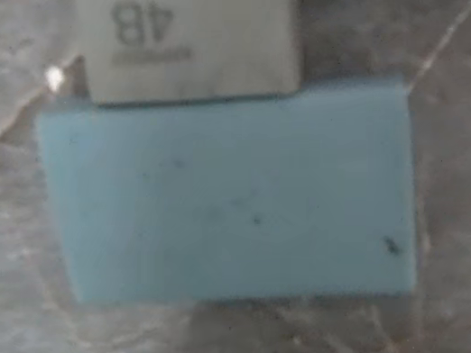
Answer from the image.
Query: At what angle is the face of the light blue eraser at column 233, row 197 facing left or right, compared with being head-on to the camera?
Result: 16° left
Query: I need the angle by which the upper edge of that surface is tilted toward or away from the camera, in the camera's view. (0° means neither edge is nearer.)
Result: 21° toward the camera
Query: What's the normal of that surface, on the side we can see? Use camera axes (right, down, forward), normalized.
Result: (-0.26, 0.32, -0.91)
